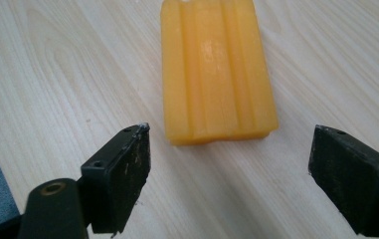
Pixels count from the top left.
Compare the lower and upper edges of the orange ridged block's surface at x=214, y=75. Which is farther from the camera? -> Upper.
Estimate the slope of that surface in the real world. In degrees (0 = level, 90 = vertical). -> 3°.
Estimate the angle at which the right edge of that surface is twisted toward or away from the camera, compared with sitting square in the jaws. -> 3° away.
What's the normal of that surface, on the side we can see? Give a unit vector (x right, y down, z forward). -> (-0.02, -0.24, -0.97)
